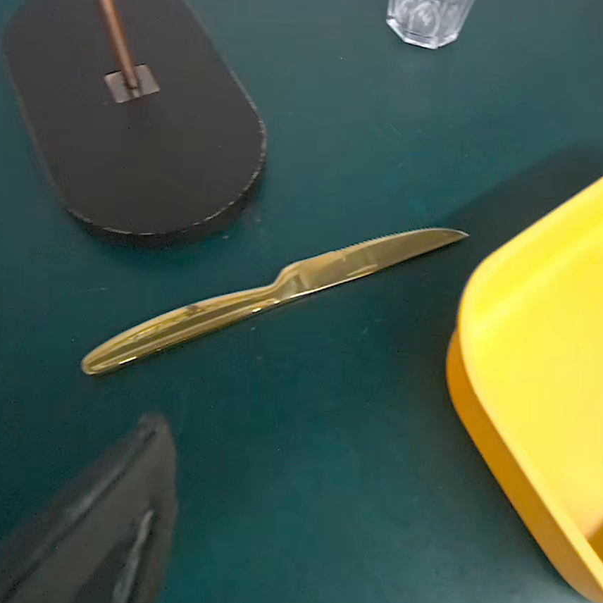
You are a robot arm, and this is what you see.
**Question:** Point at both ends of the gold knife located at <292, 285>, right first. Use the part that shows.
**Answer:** <463, 223> and <80, 361>

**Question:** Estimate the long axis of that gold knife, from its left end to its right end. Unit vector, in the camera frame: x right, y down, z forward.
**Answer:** x=0.94, y=-0.31, z=0.15

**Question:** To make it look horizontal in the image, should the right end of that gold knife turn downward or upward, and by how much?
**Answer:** Turn it 20 deg downward.

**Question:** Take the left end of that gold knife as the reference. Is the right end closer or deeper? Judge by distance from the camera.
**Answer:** Deeper.

